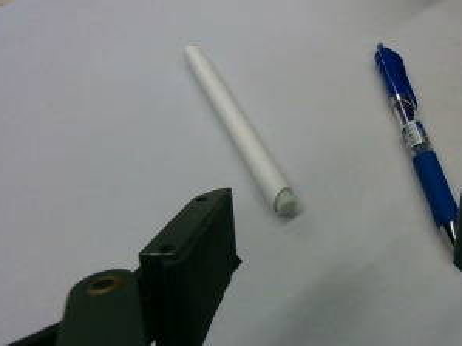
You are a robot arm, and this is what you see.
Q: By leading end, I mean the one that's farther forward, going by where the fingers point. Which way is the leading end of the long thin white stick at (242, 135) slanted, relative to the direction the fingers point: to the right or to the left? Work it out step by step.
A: Ends: upper (189, 46); lower (289, 213)
Axis, lower to upper (right, down, forward): x=-0.34, y=-0.67, z=0.66
Fingers: x=0.24, y=-0.27, z=0.93
Result: left
